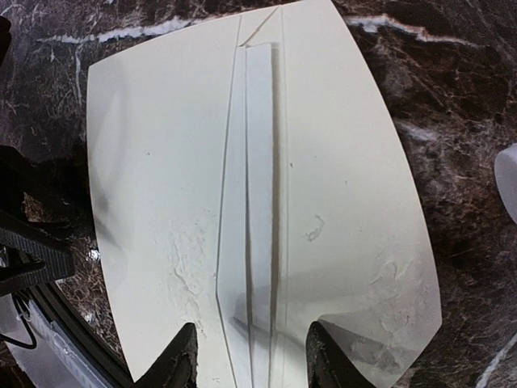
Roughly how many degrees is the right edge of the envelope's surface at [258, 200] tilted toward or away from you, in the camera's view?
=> Toward by 23°
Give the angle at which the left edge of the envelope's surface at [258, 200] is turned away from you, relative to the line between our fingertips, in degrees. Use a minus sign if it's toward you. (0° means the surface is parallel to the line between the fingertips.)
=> 23
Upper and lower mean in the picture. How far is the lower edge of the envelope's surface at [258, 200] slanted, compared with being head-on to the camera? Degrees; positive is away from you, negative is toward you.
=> 10
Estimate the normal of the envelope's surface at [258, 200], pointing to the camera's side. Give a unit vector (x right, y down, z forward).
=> [-0.38, 0.15, -0.92]
